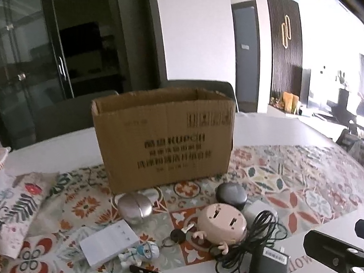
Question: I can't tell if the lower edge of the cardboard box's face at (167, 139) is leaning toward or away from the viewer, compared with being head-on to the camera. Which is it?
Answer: Away from the viewer

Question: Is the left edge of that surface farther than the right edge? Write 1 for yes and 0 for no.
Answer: 0

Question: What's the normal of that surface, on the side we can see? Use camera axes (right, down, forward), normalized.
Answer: [0.38, 0.38, -0.84]

